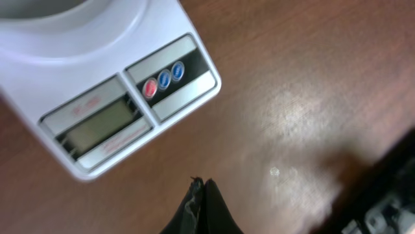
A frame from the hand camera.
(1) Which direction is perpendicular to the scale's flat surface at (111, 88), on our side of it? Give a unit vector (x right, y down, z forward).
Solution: (0.36, 0.10, -0.93)
